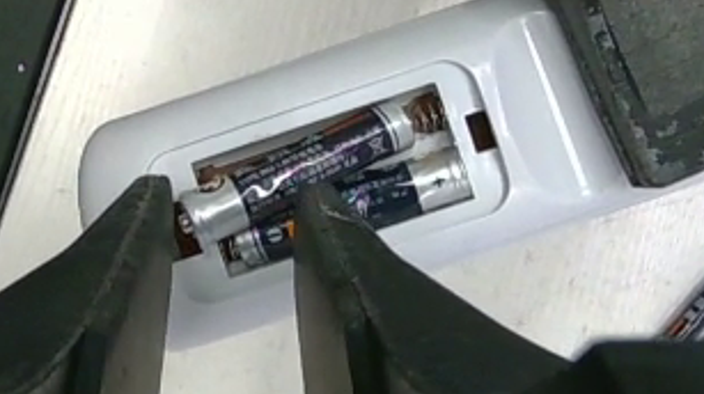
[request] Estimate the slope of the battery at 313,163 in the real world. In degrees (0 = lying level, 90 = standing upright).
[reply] 4 degrees
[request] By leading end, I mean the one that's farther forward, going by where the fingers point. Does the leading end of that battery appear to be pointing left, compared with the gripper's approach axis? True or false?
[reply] false
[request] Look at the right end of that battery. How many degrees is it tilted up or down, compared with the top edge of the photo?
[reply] 25 degrees up
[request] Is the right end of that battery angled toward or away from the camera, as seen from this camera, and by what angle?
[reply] 3 degrees away
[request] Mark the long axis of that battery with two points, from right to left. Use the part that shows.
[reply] 440,104 and 188,221
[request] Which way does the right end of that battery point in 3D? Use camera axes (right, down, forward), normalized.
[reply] (0.90, -0.42, 0.07)
